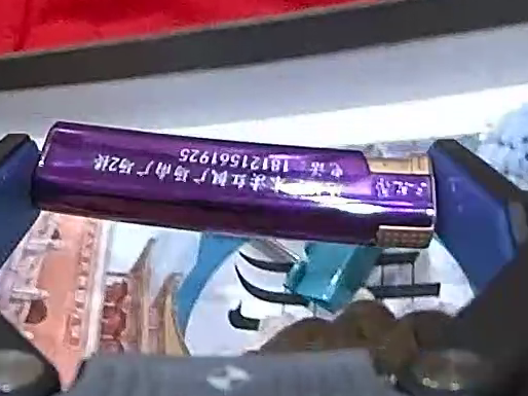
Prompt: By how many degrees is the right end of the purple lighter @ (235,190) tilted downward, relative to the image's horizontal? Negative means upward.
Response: 7

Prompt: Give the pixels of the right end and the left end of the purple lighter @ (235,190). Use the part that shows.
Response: (435,208) and (35,161)

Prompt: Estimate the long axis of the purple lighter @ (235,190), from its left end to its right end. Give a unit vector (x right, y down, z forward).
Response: (0.99, 0.11, 0.02)

